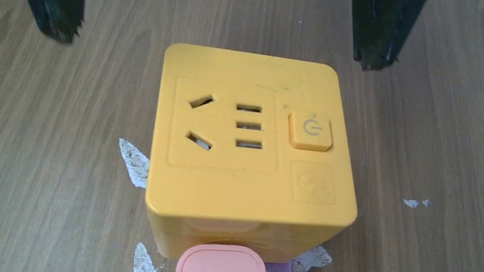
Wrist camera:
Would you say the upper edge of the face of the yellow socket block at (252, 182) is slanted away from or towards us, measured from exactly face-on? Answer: away
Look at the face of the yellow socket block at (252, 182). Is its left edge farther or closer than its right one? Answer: closer
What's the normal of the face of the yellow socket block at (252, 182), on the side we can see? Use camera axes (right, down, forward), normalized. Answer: [0.16, -0.52, -0.84]
